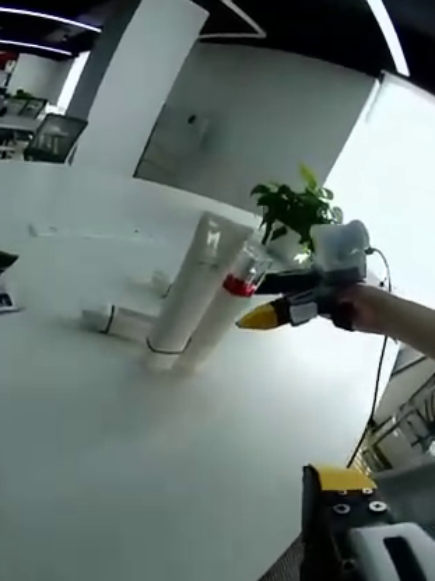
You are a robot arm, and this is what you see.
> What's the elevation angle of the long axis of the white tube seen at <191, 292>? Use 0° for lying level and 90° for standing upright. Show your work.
Ends: upper <229, 217>; lower <151, 368>
Axis, lower to upper (right, down, forward): [0.46, -0.80, -0.38]
Up: [0.48, -0.78, -0.40]
Result: 88 degrees
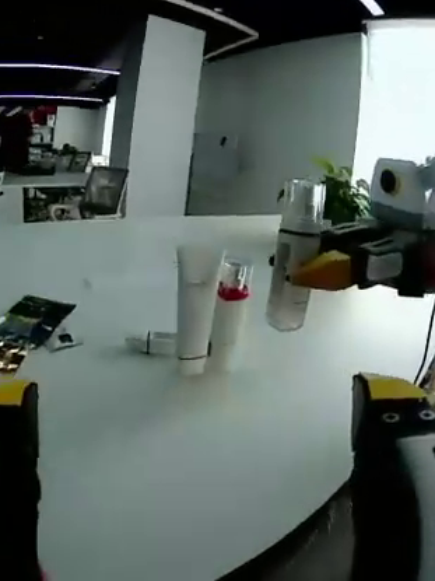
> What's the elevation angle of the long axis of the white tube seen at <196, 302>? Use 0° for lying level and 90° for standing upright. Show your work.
Ends: lower <190, 361>; upper <201, 243>
Axis, upper to lower (right, down, forward): [-0.11, 0.91, 0.41]
Up: [0.13, -0.89, -0.43]
Result: 88 degrees
